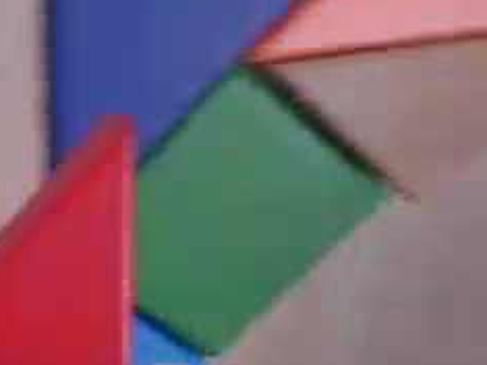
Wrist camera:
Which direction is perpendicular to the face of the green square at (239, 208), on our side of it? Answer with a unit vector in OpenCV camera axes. (0.37, 0.39, -0.84)
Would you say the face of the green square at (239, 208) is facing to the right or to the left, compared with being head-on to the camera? To the right
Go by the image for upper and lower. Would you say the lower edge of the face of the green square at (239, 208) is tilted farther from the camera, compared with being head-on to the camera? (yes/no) Yes
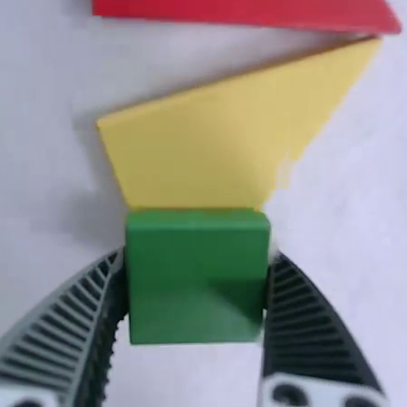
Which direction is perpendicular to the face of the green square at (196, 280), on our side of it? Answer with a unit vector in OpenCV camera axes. (0.10, 0.41, -0.91)
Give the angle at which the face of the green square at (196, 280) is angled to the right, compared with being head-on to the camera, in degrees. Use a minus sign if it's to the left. 6
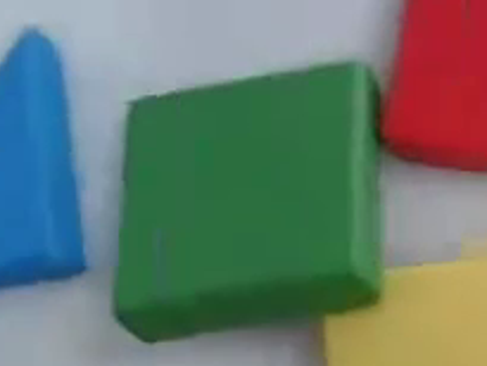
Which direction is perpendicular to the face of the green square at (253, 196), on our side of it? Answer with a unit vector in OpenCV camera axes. (-0.49, -0.44, -0.75)
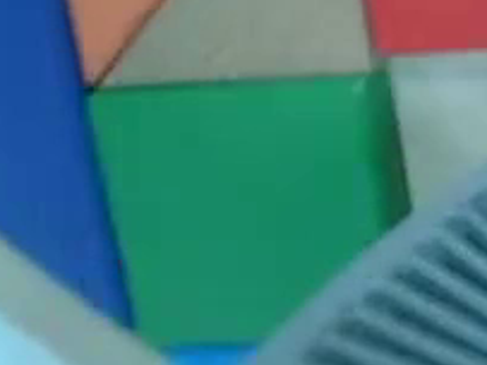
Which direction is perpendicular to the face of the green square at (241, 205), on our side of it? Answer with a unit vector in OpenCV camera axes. (-0.46, 0.44, -0.78)
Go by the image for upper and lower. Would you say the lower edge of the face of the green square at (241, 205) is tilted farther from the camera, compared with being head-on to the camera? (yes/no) Yes
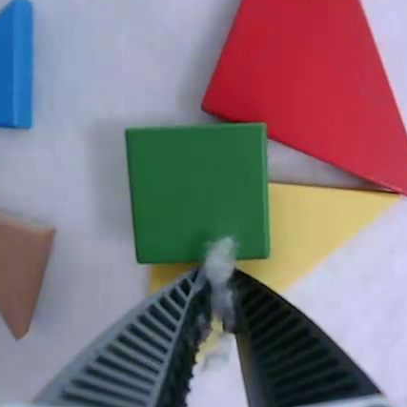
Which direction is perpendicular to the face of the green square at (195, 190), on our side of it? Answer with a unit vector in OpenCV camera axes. (-0.07, 0.17, -0.98)
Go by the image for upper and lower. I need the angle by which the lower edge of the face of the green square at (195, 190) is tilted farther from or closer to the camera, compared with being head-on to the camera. Farther from the camera by 8 degrees
